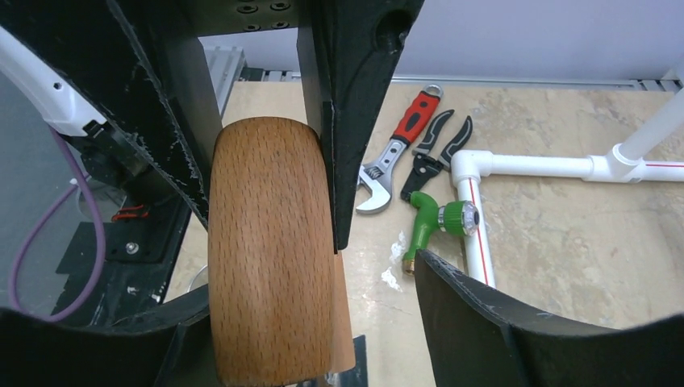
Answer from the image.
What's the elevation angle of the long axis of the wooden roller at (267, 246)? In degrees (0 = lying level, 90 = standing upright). 18°
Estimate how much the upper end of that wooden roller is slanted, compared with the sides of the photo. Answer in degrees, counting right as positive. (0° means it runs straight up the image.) 0
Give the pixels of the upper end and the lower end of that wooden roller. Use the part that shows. (269, 117) and (267, 386)
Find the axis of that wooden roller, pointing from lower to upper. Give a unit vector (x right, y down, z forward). x=-0.04, y=-0.97, z=0.24
